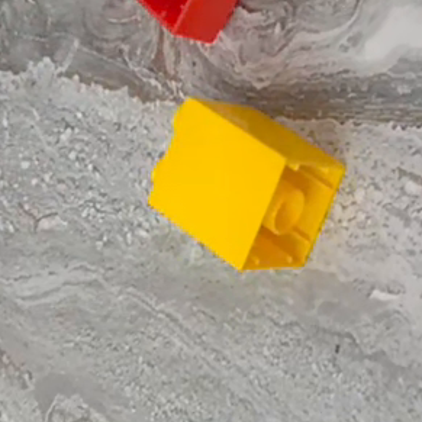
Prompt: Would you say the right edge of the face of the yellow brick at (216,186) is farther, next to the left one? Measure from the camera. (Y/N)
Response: N

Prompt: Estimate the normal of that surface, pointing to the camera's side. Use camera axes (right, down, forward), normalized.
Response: [-0.61, -0.02, -0.79]

